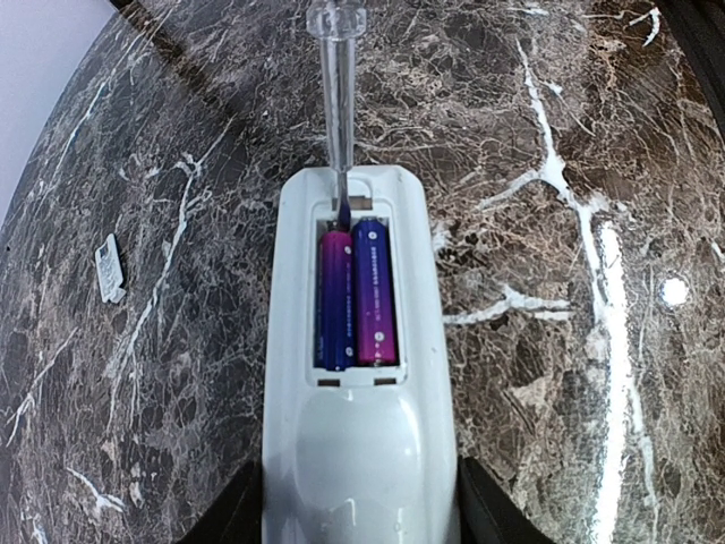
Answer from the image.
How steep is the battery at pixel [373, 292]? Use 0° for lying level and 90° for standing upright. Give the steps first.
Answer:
Ends: upper [368, 218]; lower [378, 366]
Axis, lower to upper (right, down, forward): (-0.05, -0.88, 0.47)
Up: (-0.28, -0.31, -0.91)
Result: 8°
